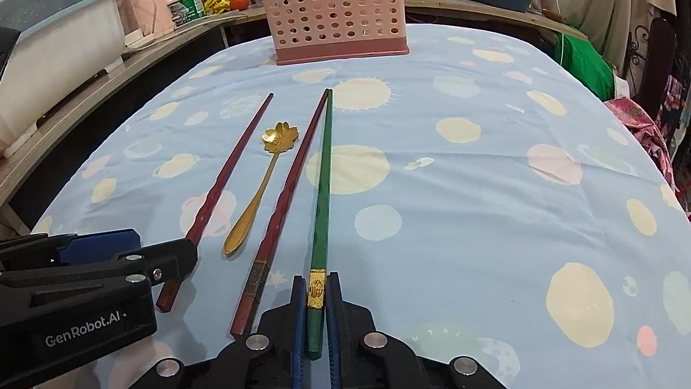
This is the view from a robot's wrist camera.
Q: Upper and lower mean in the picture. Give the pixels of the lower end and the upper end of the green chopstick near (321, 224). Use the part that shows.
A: (312, 359) and (330, 89)
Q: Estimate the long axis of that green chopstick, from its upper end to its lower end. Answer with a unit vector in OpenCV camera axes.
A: [0.01, 0.68, -0.73]
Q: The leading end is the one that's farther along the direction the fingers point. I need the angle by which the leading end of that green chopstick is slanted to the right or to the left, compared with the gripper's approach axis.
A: right by 4 deg
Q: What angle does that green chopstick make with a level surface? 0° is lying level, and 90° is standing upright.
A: 1 deg
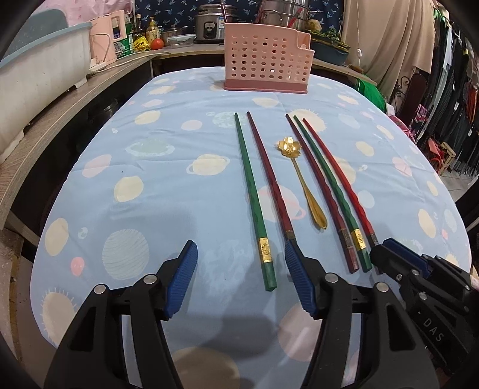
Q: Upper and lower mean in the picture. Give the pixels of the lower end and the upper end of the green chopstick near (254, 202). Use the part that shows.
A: (271, 291) and (235, 112)
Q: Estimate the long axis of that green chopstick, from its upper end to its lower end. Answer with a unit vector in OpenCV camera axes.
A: [0.12, 0.78, -0.61]
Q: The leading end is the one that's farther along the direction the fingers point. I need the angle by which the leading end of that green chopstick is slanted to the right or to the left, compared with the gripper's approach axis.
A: left by 8 deg
